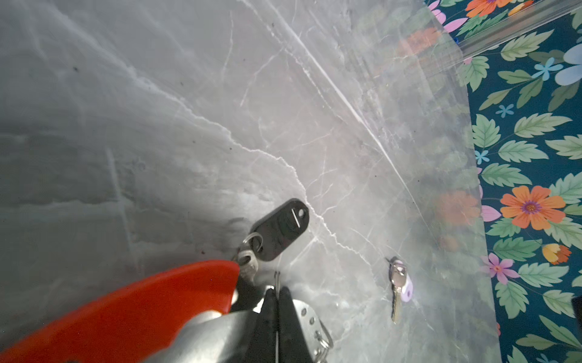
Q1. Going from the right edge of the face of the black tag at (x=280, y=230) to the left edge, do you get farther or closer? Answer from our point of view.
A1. Closer

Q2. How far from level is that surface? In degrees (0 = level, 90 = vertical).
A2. 2 degrees

